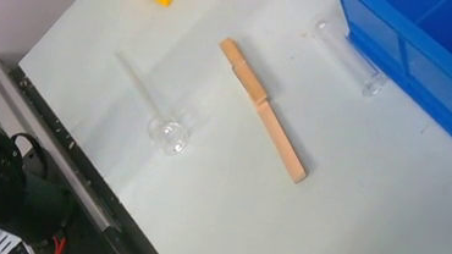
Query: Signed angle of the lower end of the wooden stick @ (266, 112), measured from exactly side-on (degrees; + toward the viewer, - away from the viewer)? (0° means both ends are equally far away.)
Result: 40
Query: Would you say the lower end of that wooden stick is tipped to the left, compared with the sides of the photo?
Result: Nope
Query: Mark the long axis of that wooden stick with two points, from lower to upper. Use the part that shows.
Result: (302, 180) and (226, 38)
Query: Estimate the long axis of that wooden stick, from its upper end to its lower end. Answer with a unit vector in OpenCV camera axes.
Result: x=0.34, y=0.69, z=-0.63
